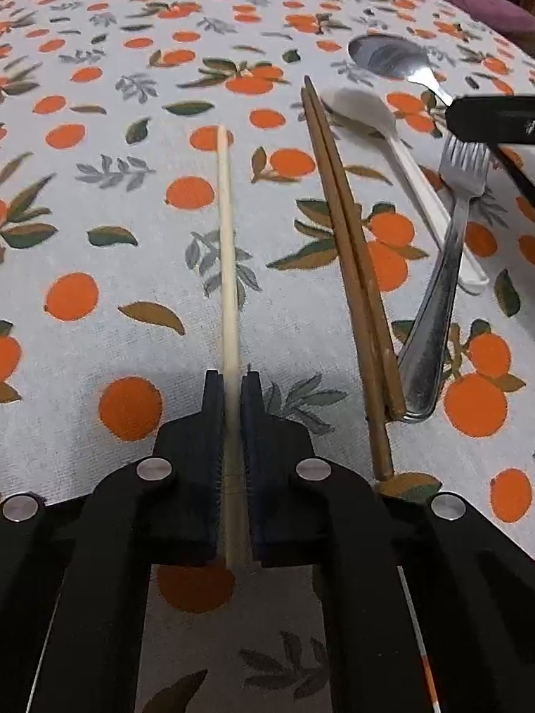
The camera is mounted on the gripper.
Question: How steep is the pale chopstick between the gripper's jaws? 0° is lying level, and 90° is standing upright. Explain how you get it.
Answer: Ends: upper (223, 125); lower (237, 568)
Axis, lower to upper (right, down, forward): [-0.07, -0.91, 0.41]
Up: [0.10, -0.41, -0.90]
Result: 0°.

